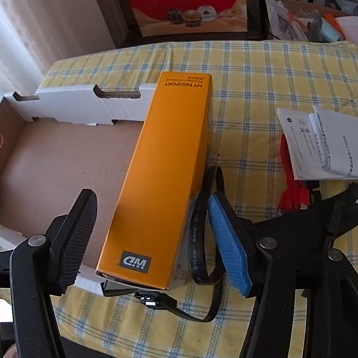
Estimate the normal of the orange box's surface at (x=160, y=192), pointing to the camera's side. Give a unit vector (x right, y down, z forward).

[-0.07, -0.36, -0.93]

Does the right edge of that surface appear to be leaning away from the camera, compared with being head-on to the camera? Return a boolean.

false

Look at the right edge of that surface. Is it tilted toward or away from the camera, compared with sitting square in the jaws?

toward

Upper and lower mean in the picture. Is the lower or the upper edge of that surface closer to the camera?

the lower edge

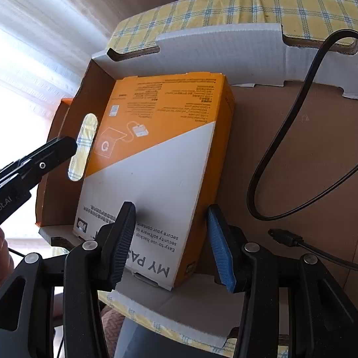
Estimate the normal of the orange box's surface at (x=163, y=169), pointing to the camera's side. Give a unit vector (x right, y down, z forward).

[-0.41, -0.14, -0.90]

